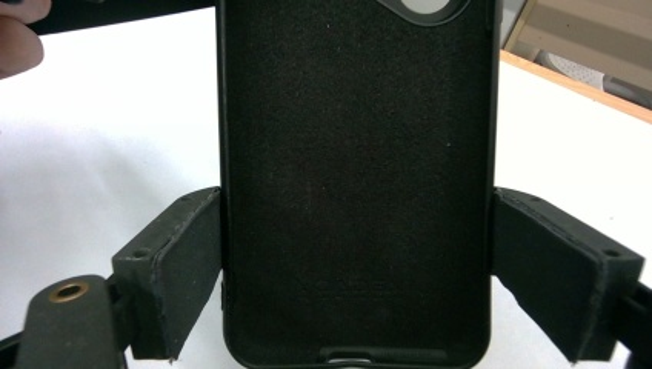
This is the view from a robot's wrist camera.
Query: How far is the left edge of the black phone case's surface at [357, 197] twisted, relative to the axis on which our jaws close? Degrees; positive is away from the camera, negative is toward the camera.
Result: 1
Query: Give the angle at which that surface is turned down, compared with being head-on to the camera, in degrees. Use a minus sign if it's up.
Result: -5
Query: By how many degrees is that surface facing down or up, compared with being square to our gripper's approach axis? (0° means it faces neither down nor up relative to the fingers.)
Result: up by 25 degrees
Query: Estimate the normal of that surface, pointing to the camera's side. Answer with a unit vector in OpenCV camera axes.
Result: x=0.00, y=-0.12, z=-0.99
